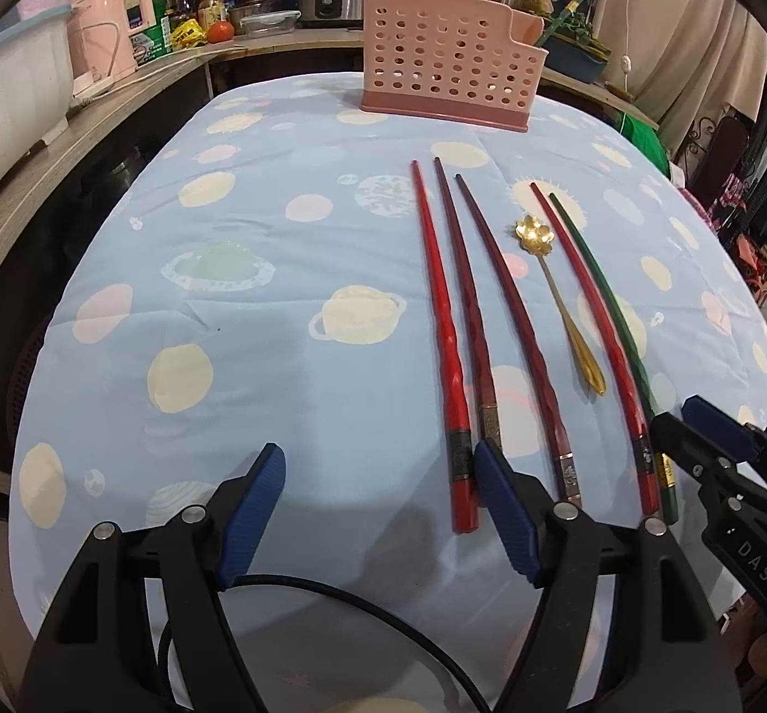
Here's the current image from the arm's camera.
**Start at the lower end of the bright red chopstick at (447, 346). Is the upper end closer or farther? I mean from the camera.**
farther

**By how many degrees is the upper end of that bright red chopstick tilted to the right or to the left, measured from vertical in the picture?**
left by 8 degrees

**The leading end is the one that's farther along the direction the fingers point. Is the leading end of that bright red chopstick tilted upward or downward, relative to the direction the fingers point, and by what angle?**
up by 46 degrees

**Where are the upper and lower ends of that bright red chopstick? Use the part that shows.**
(413, 160) and (465, 533)

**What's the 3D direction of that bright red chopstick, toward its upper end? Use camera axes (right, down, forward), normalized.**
(-0.03, -0.88, 0.48)

